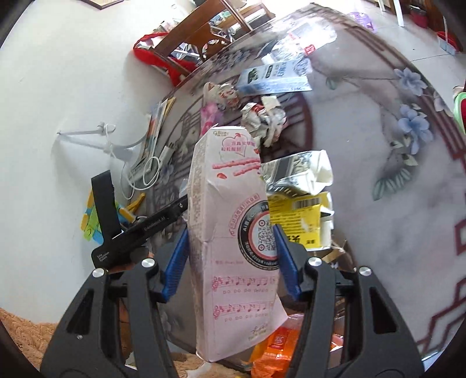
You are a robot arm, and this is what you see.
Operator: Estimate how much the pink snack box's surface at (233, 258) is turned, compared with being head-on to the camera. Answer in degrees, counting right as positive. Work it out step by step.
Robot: Normal (right, down, forward): [0.20, -0.29, -0.94]
Result: 12
